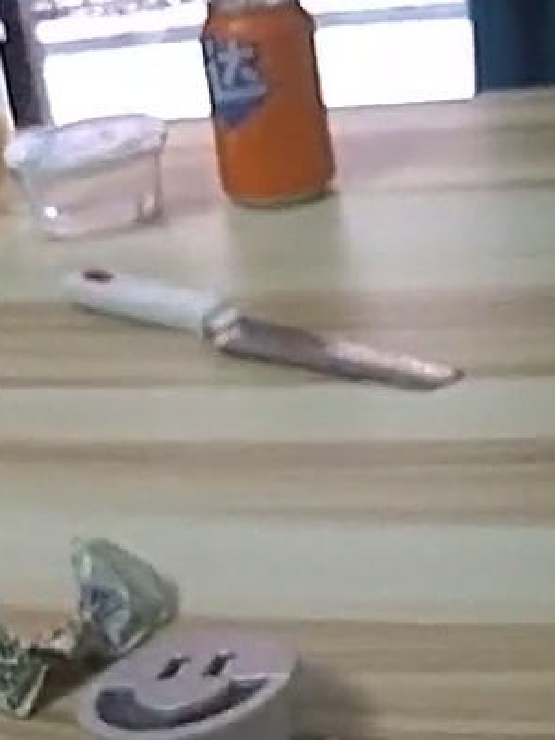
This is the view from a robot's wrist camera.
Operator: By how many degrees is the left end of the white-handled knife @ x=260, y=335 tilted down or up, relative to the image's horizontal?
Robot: Up by 16 degrees.
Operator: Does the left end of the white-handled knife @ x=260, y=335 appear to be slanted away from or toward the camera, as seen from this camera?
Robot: Away.
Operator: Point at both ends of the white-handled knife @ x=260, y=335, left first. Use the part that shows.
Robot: x=64, y=279 and x=457, y=390
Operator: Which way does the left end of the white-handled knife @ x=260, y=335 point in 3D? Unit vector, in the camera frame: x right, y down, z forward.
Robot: x=-0.80, y=-0.24, z=0.55
